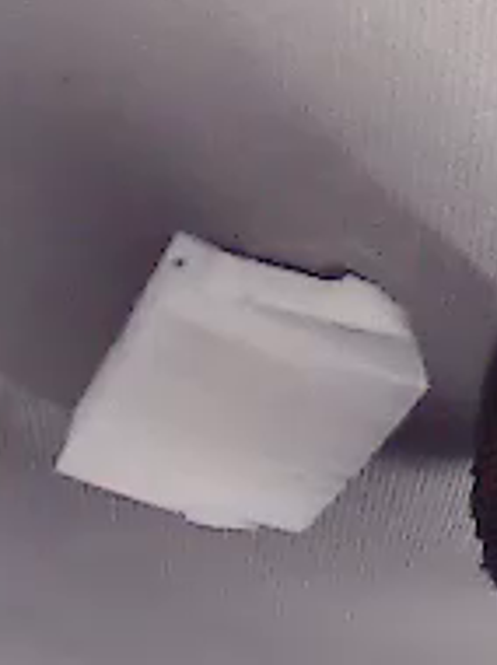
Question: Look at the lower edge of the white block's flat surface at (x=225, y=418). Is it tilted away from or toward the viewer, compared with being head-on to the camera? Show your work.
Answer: Normal (right, down, forward): x=-0.04, y=0.47, z=-0.88
Result: Away from the viewer

